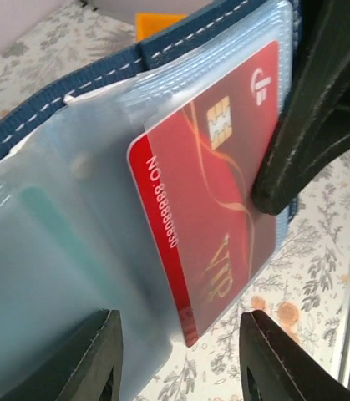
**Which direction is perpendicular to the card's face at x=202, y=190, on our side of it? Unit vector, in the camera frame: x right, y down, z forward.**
[0.70, 0.36, -0.61]

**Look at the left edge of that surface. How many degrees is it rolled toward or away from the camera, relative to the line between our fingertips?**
45° toward the camera

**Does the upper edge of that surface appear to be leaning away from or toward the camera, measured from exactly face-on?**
Toward the camera

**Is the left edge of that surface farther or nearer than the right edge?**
Nearer

